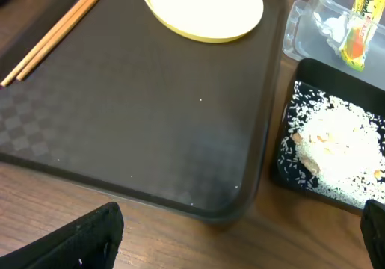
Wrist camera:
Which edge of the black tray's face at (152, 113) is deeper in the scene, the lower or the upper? the upper edge
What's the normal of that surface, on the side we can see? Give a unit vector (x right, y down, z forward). (0.10, -0.39, -0.92)
